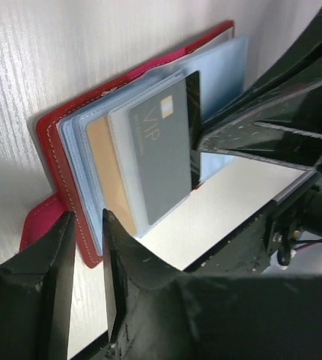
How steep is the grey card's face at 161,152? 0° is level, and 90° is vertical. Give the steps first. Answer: Normal (right, down, forward): (0.73, 0.35, -0.59)
Up: (0.75, 0.33, -0.57)
Result: 2°
